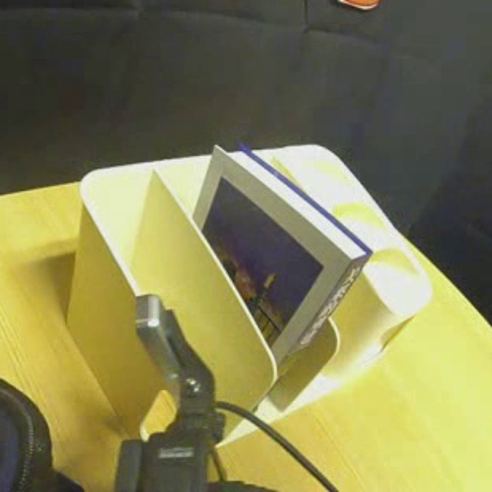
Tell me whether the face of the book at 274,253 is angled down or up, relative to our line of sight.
down
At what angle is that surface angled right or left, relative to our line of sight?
47 degrees left
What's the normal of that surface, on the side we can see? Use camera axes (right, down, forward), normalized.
x=-0.75, y=0.22, z=-0.63
